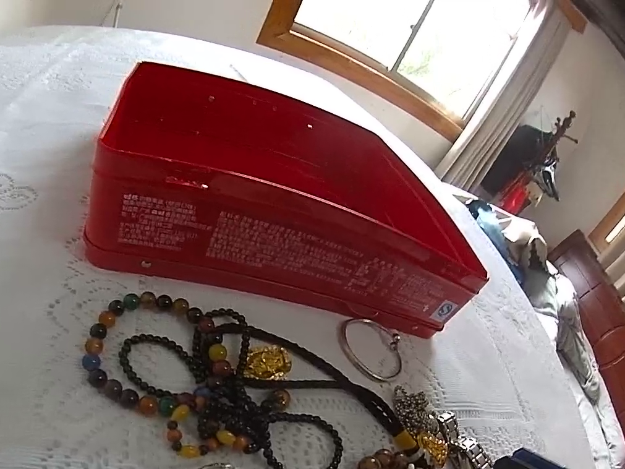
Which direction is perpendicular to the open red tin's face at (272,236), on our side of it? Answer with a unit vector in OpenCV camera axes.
(0.23, 0.59, -0.78)
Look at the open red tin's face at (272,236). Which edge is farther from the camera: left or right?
Right.
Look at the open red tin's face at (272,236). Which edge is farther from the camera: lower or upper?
Lower.
